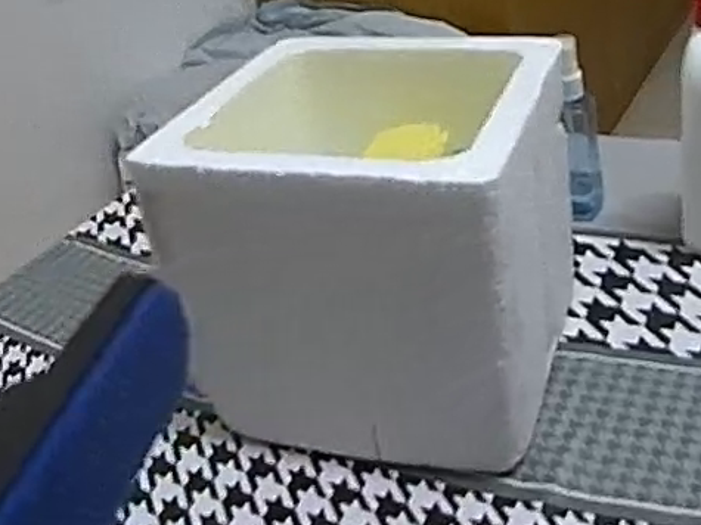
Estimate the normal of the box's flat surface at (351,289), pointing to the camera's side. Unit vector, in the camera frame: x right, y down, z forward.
x=-0.35, y=0.52, z=-0.78
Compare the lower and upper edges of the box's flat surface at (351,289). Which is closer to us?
The upper edge
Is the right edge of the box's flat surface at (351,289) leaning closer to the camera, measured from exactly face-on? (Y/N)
Y
